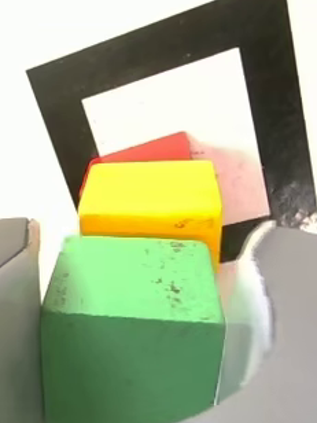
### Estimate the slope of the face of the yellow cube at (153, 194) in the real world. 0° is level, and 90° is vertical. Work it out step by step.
Normal (right, down, forward): (-0.01, -0.88, -0.47)
Up: (-0.01, 0.41, -0.91)
Result: 86 deg

